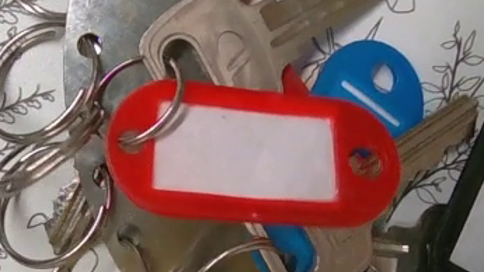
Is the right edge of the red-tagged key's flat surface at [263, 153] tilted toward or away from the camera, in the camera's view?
away from the camera
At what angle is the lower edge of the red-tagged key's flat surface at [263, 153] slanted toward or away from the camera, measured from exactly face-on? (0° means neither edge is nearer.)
7° toward the camera
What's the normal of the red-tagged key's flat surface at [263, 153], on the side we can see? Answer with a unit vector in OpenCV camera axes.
[0.17, -0.16, -0.97]
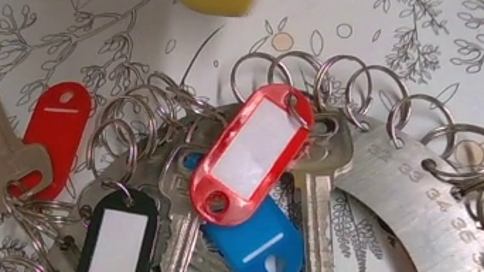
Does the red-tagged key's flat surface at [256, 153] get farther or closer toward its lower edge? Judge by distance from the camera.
closer
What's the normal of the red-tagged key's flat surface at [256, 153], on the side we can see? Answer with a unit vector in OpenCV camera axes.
[0.07, -0.26, -0.96]
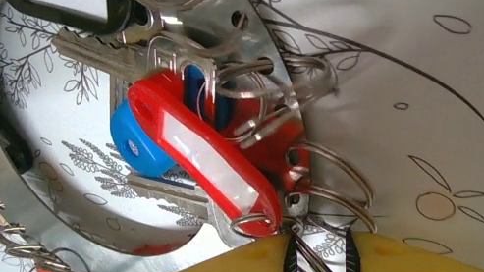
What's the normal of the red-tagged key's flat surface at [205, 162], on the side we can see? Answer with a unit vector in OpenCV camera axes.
[-0.53, 0.48, -0.70]
